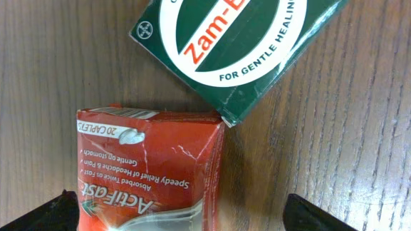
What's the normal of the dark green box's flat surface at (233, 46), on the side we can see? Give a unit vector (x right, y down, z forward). x=-0.24, y=0.08, z=-0.97
